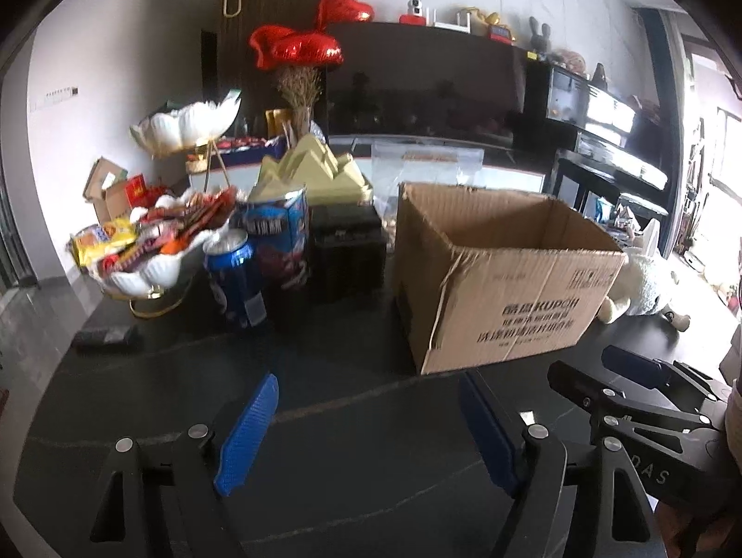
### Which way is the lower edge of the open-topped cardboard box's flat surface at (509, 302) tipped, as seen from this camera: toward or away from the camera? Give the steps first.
Normal (right, down, forward): [0.12, 0.61, -0.78]
Result: away from the camera

